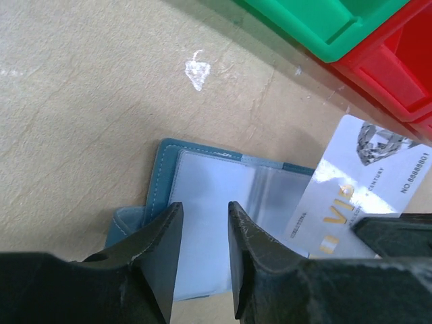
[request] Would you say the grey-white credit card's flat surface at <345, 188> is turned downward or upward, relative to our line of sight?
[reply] Downward
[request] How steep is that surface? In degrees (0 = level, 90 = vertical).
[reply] 41 deg
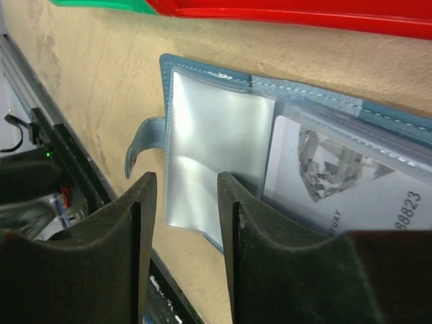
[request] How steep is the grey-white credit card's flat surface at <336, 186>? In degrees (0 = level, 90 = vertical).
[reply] 3 deg
